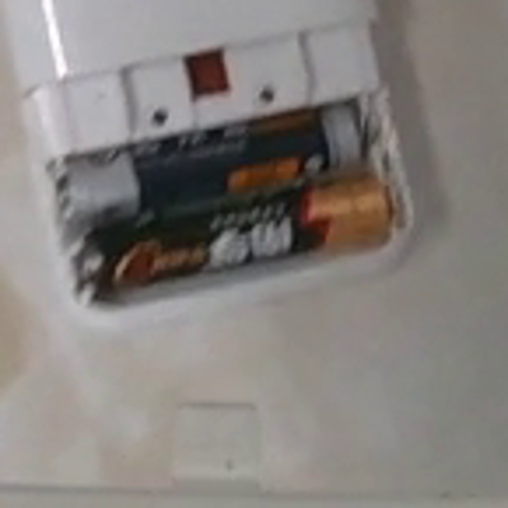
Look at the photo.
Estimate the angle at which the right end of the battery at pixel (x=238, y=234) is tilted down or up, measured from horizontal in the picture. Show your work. Ends: right (x=393, y=203); left (x=83, y=264)
Result: up by 11°
